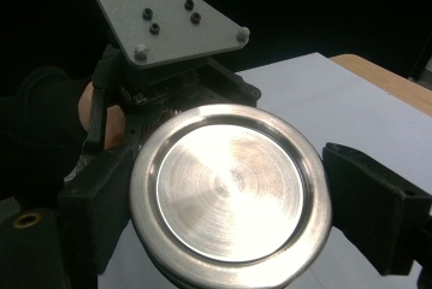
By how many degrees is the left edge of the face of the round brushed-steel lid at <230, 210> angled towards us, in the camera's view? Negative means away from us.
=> 5
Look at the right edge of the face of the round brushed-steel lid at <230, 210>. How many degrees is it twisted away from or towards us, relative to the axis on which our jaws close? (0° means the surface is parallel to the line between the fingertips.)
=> 1° towards us
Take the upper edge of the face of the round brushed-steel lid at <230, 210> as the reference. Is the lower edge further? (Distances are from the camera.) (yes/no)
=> no
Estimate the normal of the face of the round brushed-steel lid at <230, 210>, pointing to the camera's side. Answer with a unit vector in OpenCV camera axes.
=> (0.03, -0.63, -0.77)
